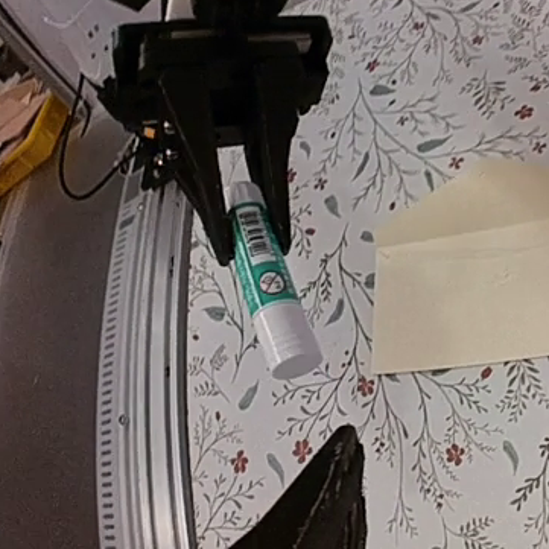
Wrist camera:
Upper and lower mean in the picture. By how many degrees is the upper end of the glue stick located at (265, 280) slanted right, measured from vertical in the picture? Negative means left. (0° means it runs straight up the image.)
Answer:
-18
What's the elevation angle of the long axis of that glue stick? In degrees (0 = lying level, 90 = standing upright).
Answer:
6 degrees
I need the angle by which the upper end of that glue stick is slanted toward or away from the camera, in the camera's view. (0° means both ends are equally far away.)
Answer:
34 degrees away
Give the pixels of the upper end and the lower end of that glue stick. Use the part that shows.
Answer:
(237, 182) and (299, 376)
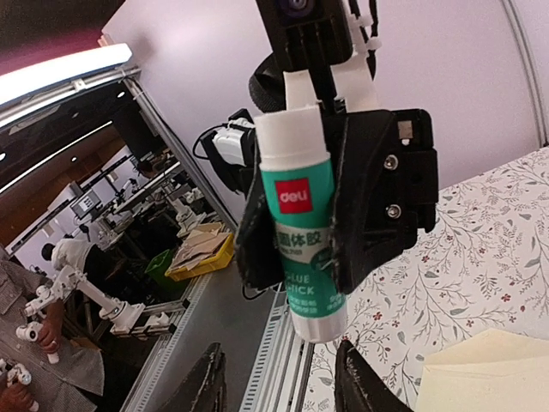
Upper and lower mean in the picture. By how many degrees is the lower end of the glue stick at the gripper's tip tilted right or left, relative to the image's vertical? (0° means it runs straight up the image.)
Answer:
8 degrees right
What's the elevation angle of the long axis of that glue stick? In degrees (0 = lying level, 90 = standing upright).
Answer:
67 degrees
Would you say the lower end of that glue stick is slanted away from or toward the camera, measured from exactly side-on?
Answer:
away
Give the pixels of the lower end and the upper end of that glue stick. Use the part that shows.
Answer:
(318, 343) and (285, 110)
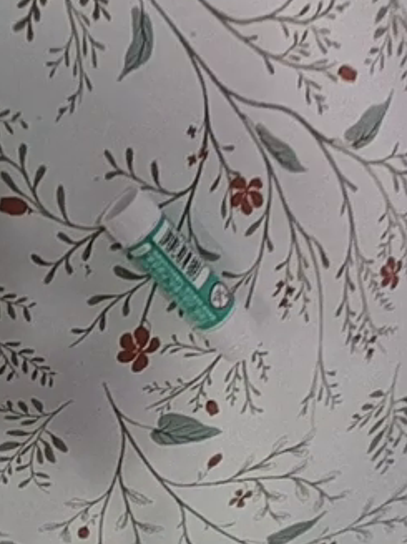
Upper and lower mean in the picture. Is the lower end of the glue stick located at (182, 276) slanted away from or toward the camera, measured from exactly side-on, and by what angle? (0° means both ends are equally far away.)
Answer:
26 degrees away
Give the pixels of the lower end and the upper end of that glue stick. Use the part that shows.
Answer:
(248, 354) and (114, 201)
